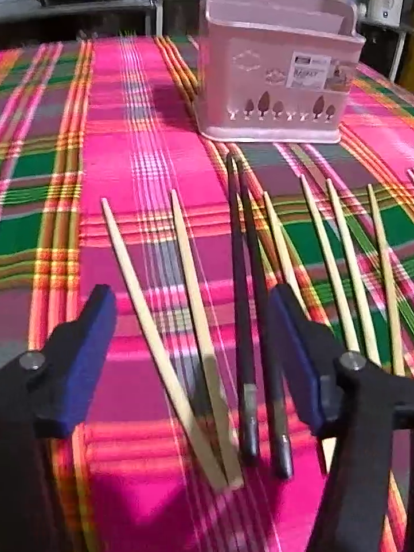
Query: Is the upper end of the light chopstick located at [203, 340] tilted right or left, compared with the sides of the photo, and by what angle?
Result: 12° left
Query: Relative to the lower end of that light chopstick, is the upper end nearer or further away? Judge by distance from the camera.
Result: further away
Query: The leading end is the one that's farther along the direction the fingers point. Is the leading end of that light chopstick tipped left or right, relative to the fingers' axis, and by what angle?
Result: 10° left
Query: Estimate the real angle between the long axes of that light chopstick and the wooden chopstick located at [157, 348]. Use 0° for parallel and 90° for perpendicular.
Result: 13°
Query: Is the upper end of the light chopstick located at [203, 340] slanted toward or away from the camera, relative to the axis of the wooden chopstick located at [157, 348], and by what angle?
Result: 3° away
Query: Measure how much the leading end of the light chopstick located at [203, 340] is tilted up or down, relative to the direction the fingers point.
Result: 25° up
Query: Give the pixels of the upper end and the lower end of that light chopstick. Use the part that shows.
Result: [172, 189] and [237, 487]
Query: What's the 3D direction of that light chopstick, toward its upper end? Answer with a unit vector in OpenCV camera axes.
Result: [-0.20, -0.79, 0.59]
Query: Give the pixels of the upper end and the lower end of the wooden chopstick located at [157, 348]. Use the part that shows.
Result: [102, 198] and [222, 491]
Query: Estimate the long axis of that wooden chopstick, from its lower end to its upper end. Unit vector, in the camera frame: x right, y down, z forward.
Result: [-0.41, -0.74, 0.53]
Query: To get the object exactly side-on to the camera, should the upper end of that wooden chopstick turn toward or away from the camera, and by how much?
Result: turn it 31° toward the camera
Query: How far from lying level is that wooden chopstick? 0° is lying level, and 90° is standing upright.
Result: 0°
